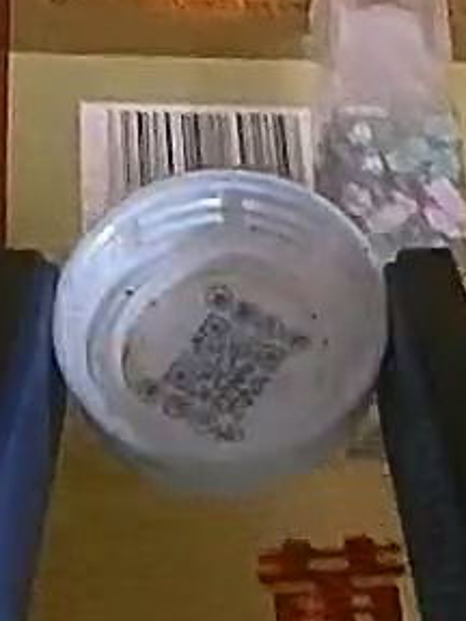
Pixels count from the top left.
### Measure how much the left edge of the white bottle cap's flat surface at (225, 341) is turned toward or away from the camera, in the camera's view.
toward the camera by 1 degree

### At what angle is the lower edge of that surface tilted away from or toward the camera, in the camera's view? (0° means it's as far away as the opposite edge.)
toward the camera by 11 degrees

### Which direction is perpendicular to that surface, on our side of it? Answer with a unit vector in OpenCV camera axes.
x=0.03, y=-0.22, z=-0.97

